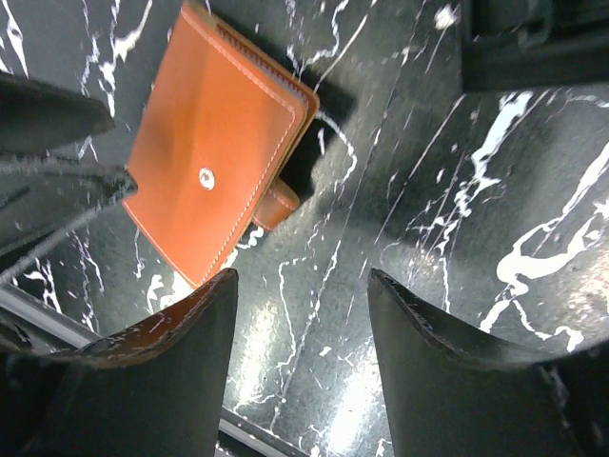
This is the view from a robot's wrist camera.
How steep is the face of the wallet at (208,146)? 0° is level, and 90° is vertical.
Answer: 11 degrees
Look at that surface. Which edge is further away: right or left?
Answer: the left edge
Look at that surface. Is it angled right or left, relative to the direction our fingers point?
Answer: left
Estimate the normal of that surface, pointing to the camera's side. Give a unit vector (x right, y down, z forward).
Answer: (-0.52, 0.24, -0.82)
